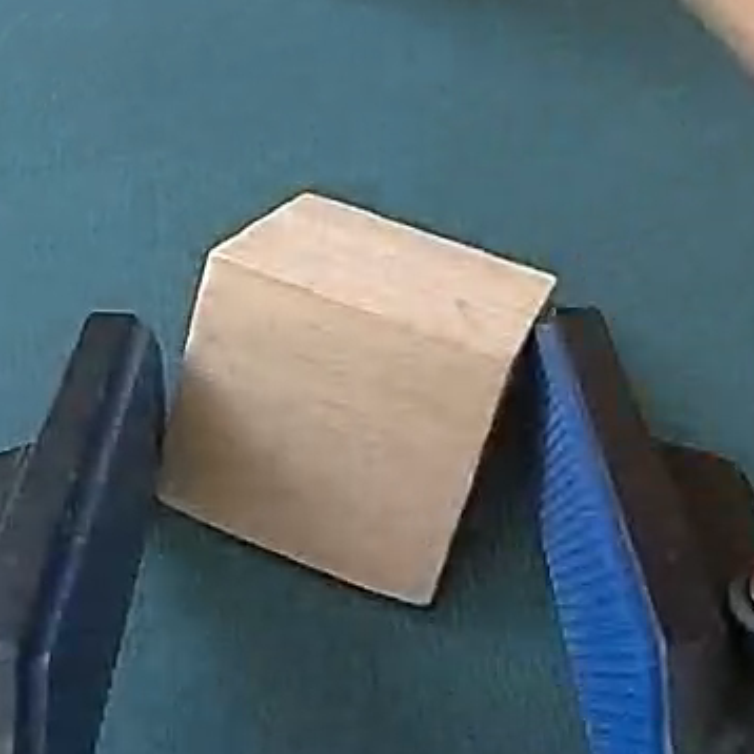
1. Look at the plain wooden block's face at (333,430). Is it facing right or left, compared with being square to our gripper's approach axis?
Left
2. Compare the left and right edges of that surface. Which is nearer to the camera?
The right edge
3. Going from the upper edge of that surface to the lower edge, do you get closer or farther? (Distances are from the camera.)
Farther
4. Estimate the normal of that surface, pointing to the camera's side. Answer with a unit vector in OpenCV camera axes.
x=-0.25, y=0.34, z=-0.91
